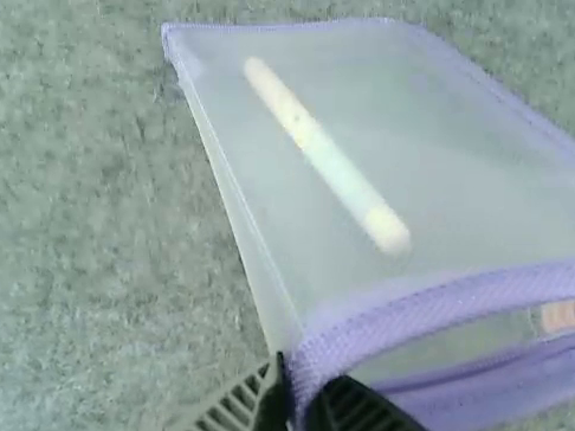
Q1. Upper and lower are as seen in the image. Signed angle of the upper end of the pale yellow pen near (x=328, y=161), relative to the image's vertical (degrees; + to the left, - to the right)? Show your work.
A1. Ends: upper (x=246, y=60); lower (x=404, y=253)
Result: 39

